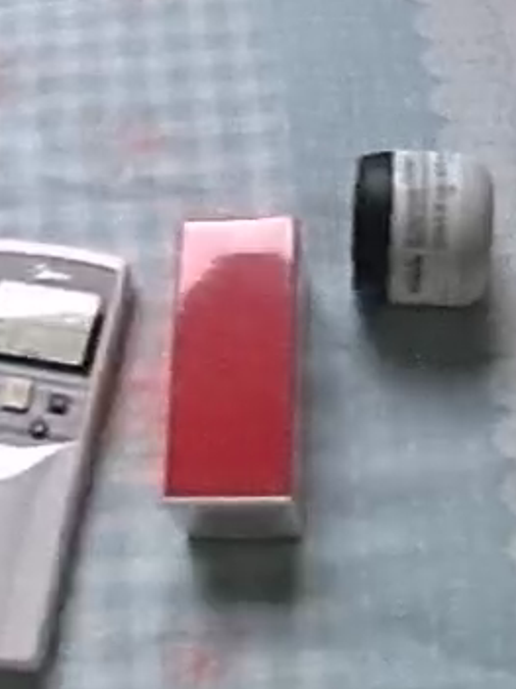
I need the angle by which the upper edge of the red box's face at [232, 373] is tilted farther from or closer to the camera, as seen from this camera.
Farther from the camera by 26 degrees.
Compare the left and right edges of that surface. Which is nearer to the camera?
The right edge.
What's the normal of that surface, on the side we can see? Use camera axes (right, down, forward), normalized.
[-0.12, -0.45, -0.88]
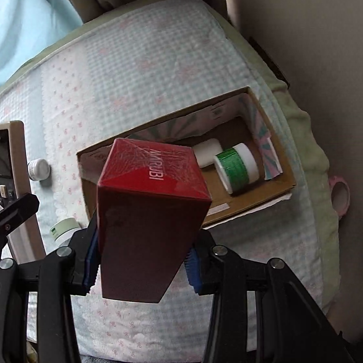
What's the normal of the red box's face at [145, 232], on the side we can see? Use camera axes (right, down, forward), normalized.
[0.13, 0.54, -0.83]
